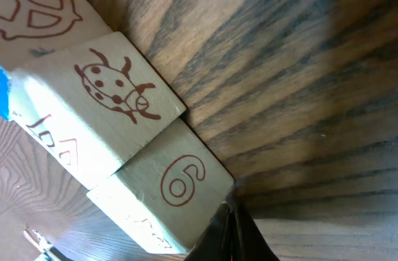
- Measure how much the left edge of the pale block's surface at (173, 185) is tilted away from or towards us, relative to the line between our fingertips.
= towards by 35 degrees
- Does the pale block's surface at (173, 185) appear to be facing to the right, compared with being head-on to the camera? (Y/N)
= Y
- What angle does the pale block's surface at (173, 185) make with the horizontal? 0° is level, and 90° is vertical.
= 80 degrees
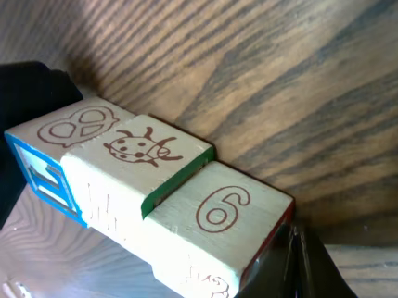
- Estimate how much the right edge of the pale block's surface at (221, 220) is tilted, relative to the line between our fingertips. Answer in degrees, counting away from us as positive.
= 7
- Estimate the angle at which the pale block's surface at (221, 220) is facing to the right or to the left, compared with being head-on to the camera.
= left by 4 degrees
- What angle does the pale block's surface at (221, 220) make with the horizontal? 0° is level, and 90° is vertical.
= 86 degrees
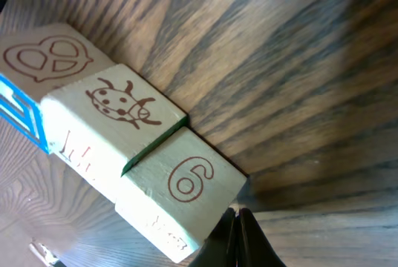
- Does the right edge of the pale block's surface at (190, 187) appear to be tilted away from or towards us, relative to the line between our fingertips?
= away
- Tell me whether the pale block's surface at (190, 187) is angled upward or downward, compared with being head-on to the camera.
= up
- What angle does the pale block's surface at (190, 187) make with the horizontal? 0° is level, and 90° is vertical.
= 82 degrees
